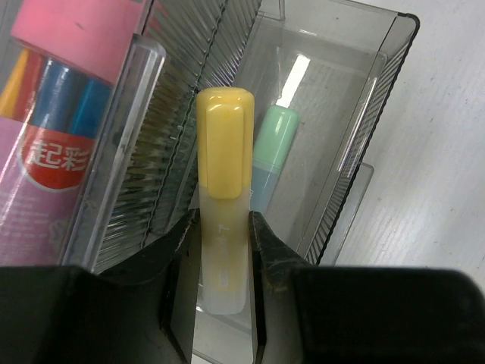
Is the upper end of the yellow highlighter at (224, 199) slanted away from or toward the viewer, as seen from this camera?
Toward.
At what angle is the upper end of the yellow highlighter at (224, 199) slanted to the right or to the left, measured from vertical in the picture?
0 degrees.
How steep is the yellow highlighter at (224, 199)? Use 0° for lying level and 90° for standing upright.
24 degrees.
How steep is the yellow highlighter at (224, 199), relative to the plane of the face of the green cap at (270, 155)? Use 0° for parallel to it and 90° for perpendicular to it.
24 degrees.
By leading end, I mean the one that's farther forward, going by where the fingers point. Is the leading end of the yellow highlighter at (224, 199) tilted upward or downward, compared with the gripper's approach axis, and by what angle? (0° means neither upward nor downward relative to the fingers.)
66 degrees up.
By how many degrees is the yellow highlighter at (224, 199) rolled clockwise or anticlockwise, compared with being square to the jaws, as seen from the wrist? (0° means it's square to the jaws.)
1 degree clockwise.
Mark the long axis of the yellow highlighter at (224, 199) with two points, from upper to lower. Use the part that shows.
(224, 87) and (225, 314)
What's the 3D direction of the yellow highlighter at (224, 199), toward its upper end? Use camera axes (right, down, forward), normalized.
[0.02, -0.89, -0.45]
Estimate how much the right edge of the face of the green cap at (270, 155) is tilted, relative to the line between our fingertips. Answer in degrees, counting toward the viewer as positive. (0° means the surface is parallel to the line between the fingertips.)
10
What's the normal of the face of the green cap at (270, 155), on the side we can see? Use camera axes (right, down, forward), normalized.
[-0.17, 0.03, -0.98]
